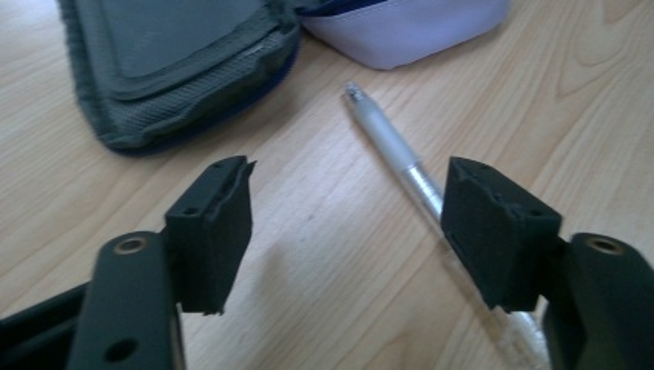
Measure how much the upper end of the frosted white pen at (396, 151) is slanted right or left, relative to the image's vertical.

37 degrees left.

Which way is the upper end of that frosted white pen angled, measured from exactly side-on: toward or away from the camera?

Away.

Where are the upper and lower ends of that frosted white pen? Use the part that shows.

(346, 85) and (446, 219)

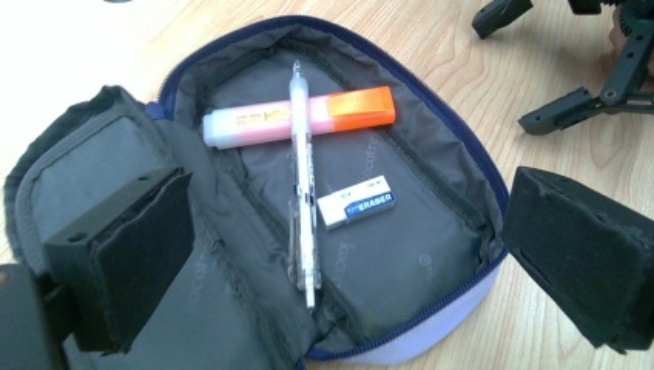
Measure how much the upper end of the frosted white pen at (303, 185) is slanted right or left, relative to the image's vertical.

2 degrees left.

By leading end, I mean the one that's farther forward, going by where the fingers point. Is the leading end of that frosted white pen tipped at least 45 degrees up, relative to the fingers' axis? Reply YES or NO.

YES

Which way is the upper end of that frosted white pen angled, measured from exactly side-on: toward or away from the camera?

Away.

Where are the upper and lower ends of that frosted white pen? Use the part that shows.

(299, 62) and (307, 307)

